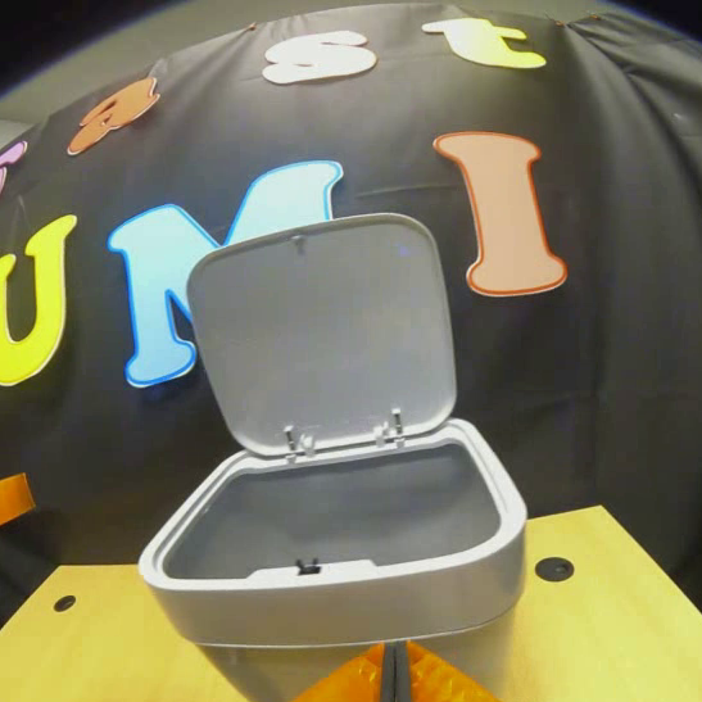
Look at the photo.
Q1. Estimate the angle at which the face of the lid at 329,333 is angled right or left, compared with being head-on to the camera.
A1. Left by 7°

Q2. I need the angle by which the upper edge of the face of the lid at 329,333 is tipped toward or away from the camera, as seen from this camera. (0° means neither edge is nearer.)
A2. Toward the camera by 8°

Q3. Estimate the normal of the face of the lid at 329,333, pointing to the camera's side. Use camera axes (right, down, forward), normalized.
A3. [-0.07, 0.19, -0.98]

